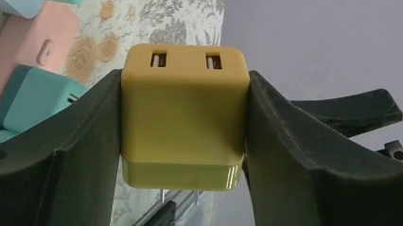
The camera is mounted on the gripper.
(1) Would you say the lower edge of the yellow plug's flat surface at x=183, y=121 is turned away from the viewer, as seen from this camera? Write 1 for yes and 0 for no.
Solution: 1
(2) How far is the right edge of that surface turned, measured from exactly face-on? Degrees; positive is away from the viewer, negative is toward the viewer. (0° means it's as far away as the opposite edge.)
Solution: 0
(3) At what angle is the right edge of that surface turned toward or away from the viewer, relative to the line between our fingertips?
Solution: 1 deg away.
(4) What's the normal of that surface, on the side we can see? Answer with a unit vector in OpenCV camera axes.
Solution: [0.04, 0.50, -0.87]
